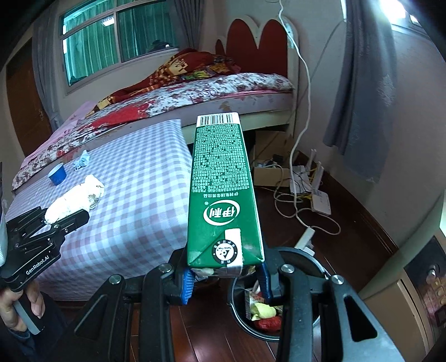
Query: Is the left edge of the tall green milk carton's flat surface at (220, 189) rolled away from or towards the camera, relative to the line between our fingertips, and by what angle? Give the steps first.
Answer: Normal (right, down, forward): x=-0.07, y=-0.58, z=-0.81
Line between the fingertips: x=1.00, y=0.00, z=-0.01
Result: Away by 4 degrees.
